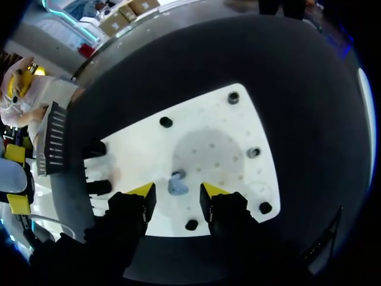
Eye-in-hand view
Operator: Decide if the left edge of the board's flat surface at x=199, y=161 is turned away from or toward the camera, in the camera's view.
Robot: away
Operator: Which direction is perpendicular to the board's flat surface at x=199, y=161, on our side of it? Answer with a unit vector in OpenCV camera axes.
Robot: (-0.28, -0.13, -0.95)
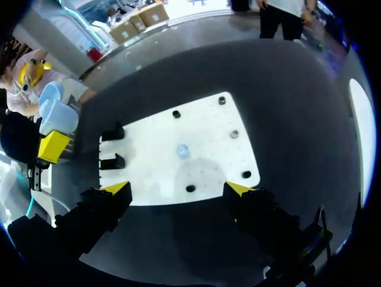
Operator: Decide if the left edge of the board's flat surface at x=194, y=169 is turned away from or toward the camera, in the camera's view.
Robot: away
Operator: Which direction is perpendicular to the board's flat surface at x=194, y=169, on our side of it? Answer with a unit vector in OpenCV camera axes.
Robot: (-0.24, -0.26, -0.94)
